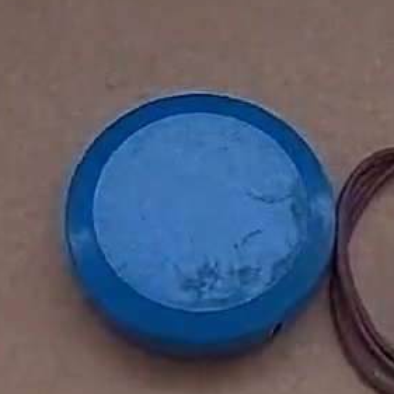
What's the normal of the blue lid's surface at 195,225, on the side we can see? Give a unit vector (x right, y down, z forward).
[0.02, -0.40, -0.92]

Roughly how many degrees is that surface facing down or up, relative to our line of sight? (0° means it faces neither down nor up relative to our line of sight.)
22° up

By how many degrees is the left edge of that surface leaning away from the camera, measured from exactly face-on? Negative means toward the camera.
-1

